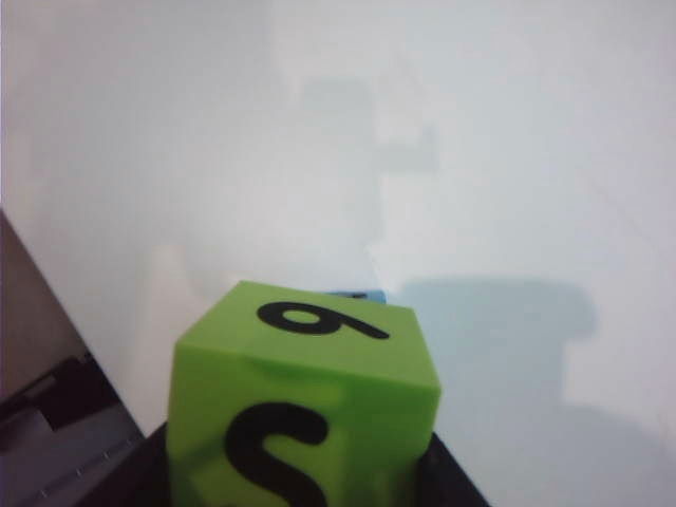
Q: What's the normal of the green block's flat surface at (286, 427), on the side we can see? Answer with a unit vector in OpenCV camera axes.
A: (-0.05, 0.15, -0.99)
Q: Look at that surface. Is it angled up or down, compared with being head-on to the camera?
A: Down
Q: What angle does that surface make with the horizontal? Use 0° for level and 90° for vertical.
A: 9 degrees
